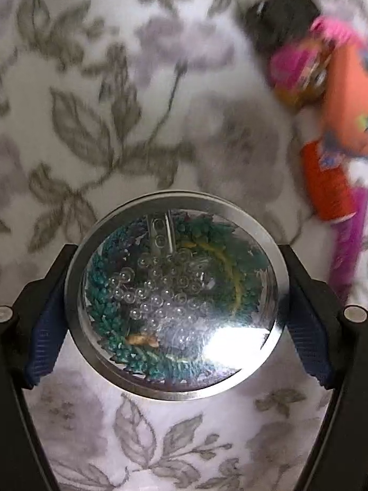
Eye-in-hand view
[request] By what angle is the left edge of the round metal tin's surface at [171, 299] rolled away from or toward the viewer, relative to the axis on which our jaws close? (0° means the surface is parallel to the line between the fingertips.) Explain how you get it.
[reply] Normal (right, down, forward): x=0.05, y=0.04, z=-1.00
Line between the fingertips: x=1.00, y=0.00, z=0.04
Result: 1° toward
